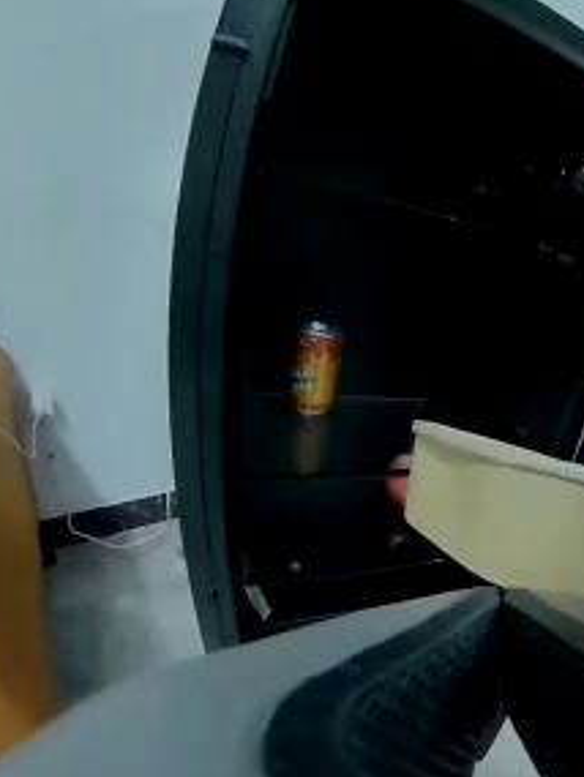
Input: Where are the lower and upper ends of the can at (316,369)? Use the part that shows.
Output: (310,415) and (323,323)
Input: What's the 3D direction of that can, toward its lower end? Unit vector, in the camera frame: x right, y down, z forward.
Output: (-0.10, 0.90, 0.41)
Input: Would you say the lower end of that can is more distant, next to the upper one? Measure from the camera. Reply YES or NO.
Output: YES
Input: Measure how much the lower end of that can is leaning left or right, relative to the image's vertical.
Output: left by 8°
